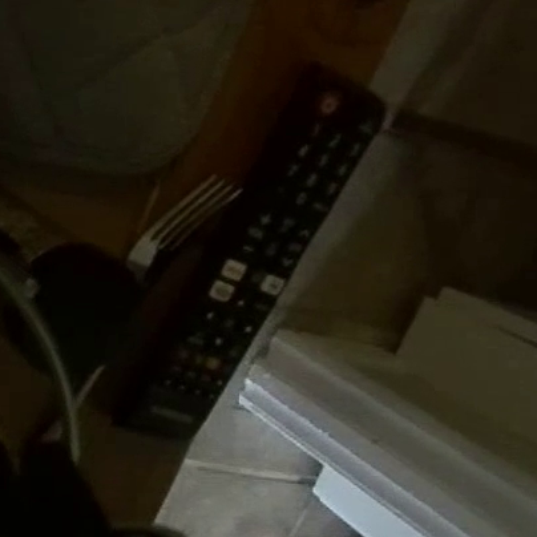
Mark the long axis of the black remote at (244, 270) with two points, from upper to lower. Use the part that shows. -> (351, 78) and (149, 441)
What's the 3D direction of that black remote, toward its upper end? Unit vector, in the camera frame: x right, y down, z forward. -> (0.45, -0.89, -0.09)
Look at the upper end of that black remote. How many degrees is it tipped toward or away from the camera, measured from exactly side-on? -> 6° toward the camera
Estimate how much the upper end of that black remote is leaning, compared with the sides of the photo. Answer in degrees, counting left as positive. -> -29
